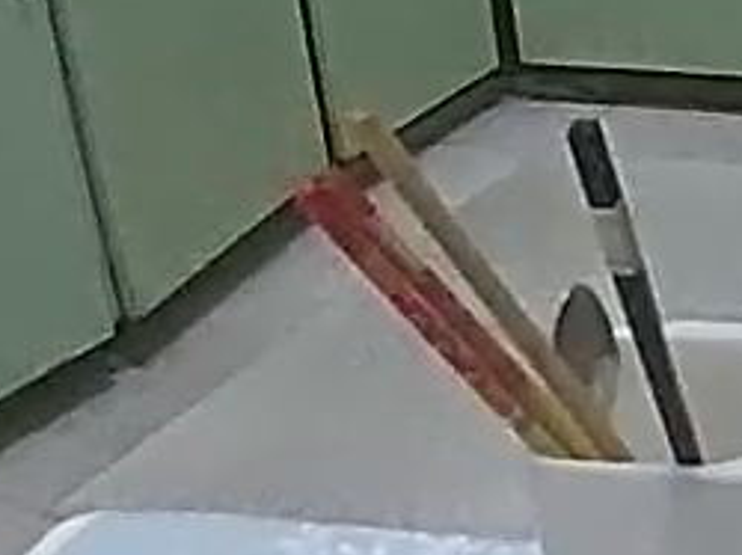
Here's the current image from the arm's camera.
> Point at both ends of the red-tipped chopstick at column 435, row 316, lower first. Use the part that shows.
column 565, row 455 and column 307, row 176
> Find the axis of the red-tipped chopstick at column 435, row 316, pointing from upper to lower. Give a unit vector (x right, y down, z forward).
(0.60, 0.64, 0.48)
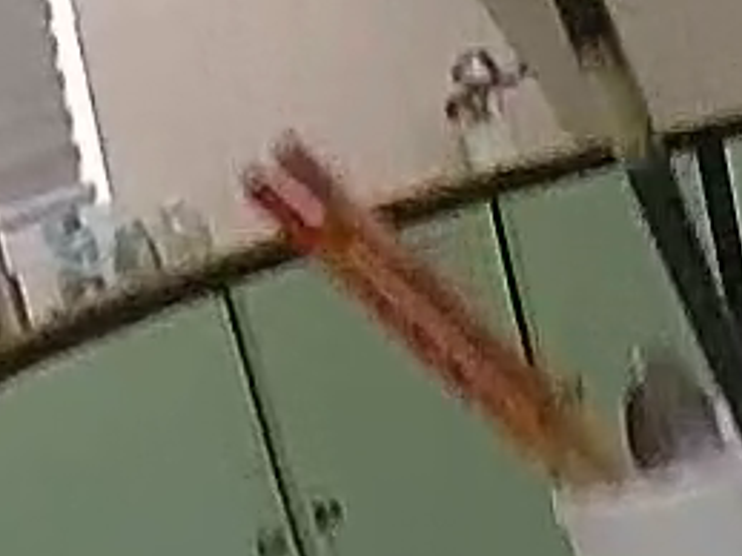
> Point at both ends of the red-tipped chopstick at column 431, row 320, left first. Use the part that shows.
column 259, row 161 and column 605, row 483
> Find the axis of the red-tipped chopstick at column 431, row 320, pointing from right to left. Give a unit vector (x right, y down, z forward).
(-0.72, -0.69, -0.10)
